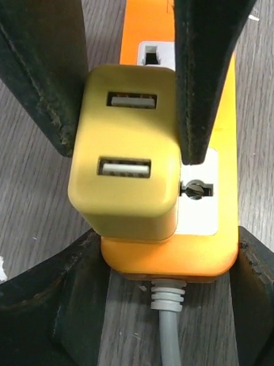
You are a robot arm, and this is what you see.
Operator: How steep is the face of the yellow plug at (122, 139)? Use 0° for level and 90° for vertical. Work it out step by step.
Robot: Normal (right, down, forward): (-0.07, -0.27, -0.96)
Up: (-0.04, -0.30, -0.95)
Result: 3 degrees.
